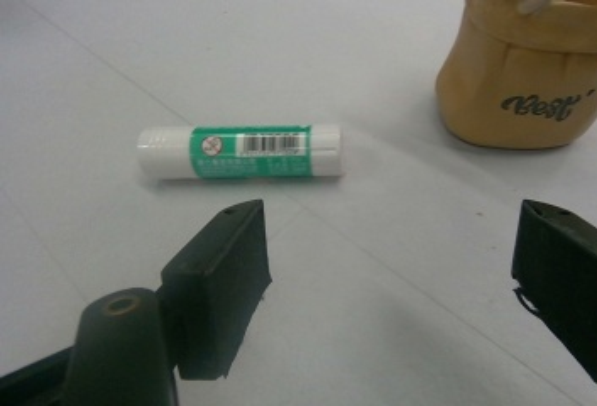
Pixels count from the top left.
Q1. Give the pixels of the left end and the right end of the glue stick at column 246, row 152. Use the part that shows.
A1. column 138, row 153 and column 341, row 152

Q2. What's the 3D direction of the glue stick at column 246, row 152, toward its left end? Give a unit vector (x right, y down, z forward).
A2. [-0.99, 0.00, 0.16]

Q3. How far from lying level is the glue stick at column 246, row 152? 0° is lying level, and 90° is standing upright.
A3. 1 degree.

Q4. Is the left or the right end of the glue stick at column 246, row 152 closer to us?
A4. Right.

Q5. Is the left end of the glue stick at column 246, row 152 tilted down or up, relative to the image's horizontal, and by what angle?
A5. 0 degrees.

